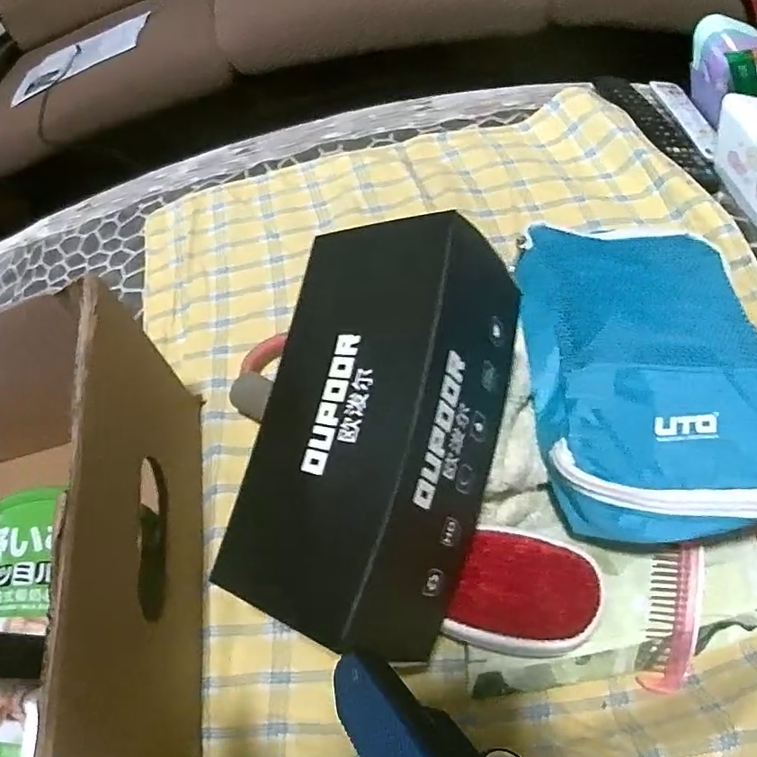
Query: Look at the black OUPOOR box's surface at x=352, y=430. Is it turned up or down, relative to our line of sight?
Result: up
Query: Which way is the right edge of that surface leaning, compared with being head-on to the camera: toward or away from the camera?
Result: toward
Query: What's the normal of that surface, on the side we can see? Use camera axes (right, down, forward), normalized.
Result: [-0.56, -0.38, -0.74]
